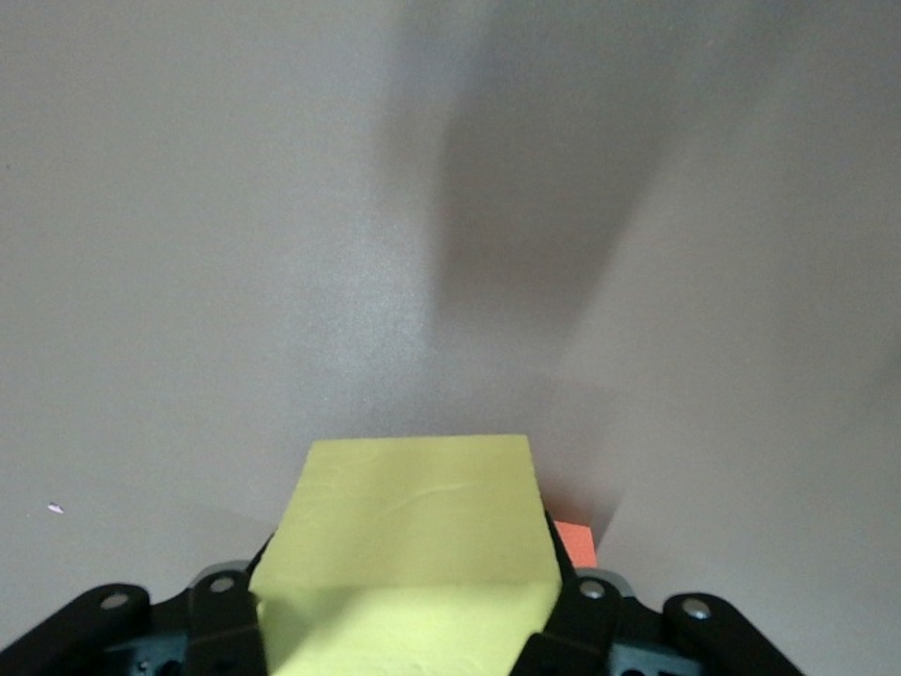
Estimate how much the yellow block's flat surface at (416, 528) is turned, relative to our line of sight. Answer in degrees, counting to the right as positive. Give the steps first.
Normal (right, down, forward): (-0.01, -0.93, -0.36)
Result: -4
